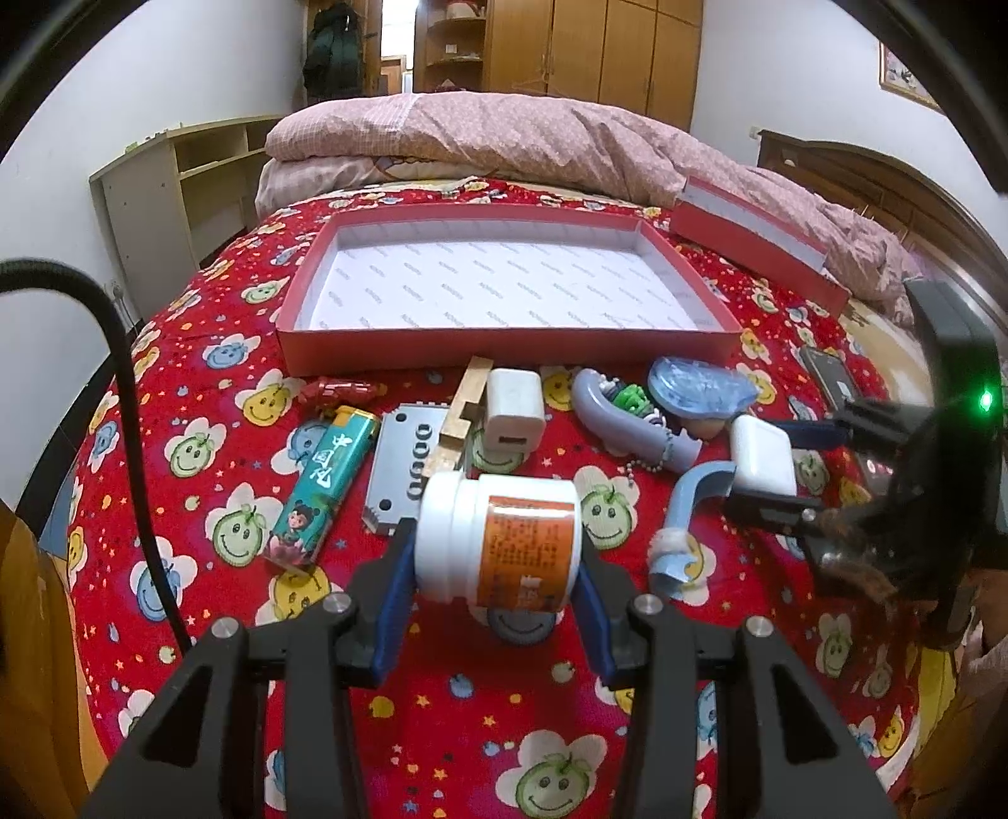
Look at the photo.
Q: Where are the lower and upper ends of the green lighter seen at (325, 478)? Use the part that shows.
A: (291, 550) and (363, 408)
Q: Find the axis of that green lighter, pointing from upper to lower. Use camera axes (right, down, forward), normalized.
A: x=-0.24, y=0.75, z=-0.62
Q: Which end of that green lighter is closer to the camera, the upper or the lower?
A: the lower end
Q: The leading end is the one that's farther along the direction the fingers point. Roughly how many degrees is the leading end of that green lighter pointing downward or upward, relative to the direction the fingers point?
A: 39 degrees upward
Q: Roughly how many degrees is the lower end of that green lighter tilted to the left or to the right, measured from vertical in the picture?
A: 27 degrees to the left
